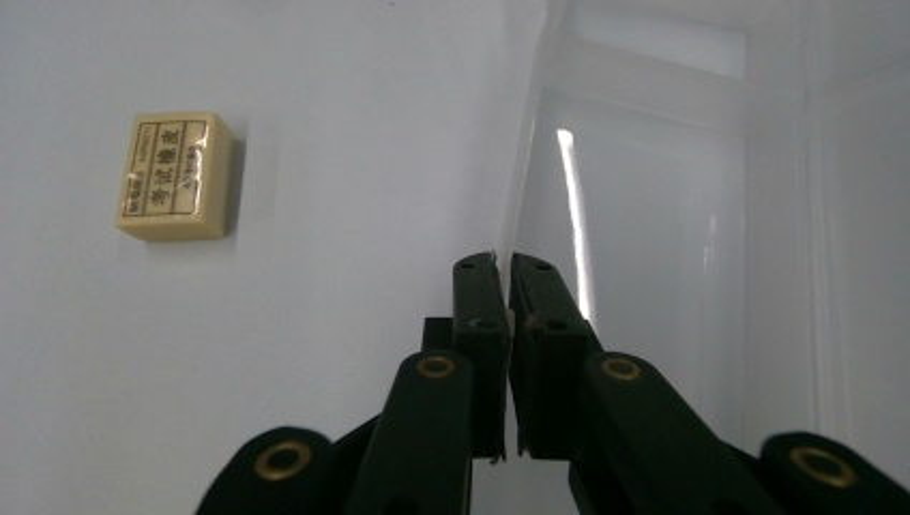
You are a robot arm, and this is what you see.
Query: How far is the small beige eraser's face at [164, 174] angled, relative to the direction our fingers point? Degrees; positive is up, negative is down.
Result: 35
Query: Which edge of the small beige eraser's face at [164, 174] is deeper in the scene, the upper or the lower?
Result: Upper.
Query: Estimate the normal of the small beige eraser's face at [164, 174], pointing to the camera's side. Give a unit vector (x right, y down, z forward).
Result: [0.01, -0.29, -0.96]
